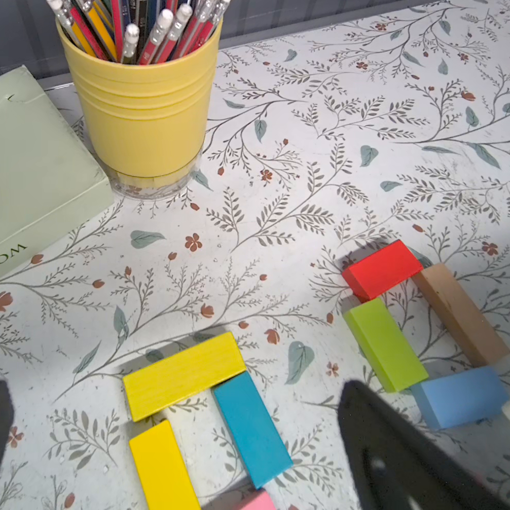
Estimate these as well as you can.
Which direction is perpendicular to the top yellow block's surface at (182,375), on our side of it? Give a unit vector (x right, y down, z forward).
x=0.22, y=-0.38, z=-0.90
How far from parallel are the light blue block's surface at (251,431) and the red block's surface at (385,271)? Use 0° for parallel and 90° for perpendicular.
1 degree
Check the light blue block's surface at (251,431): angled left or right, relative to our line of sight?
Right
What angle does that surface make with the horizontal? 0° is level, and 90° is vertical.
0 degrees
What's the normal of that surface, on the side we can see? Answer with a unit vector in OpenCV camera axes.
x=0.21, y=-0.40, z=-0.89
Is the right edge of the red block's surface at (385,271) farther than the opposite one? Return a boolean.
True
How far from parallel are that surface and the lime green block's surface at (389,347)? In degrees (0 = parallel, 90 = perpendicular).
1 degree
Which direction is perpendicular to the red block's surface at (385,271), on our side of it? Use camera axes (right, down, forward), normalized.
x=0.21, y=-0.38, z=-0.90
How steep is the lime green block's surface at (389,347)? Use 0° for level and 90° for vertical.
1 degree
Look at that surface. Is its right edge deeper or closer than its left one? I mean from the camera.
Deeper
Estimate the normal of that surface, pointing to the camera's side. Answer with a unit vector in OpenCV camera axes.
x=0.20, y=-0.39, z=-0.90
